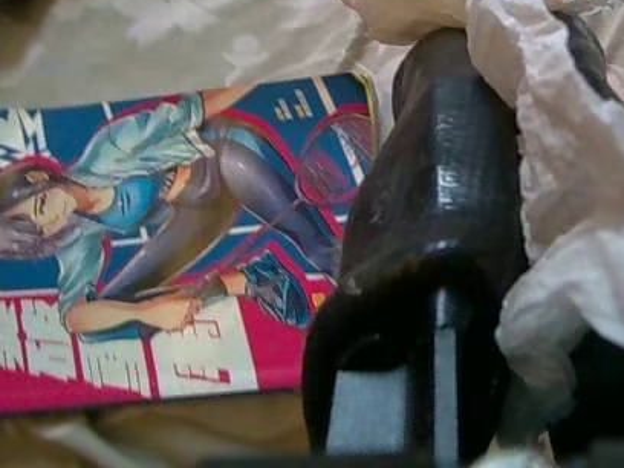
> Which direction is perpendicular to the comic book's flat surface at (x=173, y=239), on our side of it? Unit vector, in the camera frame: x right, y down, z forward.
(-0.34, -0.21, -0.92)
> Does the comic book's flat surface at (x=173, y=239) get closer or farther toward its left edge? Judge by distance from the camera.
farther
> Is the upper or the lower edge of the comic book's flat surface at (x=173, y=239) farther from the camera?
upper
